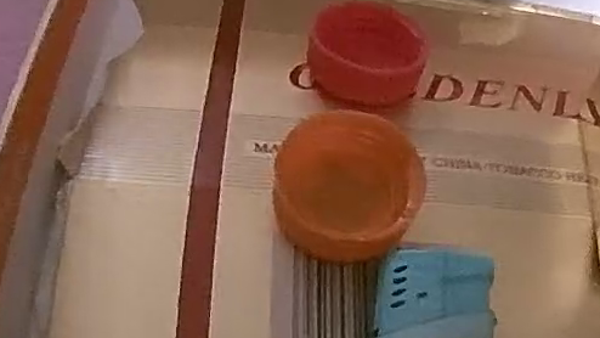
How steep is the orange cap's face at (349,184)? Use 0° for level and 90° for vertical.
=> 17 deg
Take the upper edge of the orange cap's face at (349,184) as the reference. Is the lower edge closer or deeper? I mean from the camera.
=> closer
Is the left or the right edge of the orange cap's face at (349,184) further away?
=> right
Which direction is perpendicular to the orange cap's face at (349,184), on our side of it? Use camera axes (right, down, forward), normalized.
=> x=0.13, y=-0.40, z=-0.91
